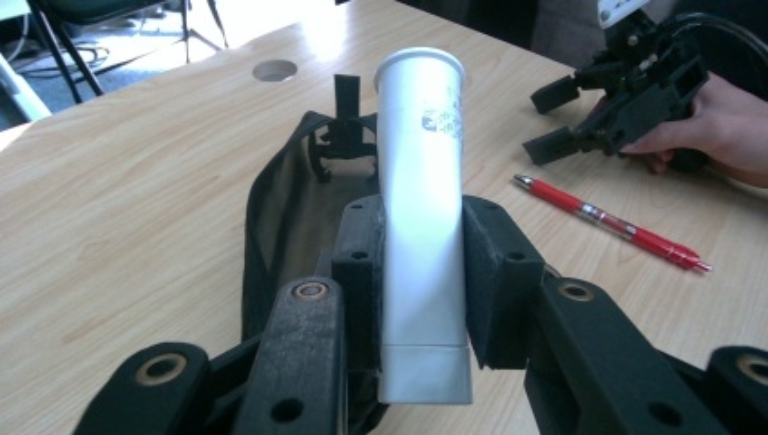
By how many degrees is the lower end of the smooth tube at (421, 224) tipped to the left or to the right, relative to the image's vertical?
2 degrees right
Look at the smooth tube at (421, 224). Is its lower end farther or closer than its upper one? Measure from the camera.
Closer
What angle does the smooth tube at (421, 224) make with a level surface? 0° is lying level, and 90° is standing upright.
21 degrees
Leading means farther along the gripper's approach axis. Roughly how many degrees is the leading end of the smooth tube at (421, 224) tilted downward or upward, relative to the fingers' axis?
53 degrees up
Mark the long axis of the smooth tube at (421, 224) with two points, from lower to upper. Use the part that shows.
(426, 403) and (416, 47)
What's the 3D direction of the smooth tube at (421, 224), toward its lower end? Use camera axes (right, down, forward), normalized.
x=-0.01, y=0.94, z=-0.34
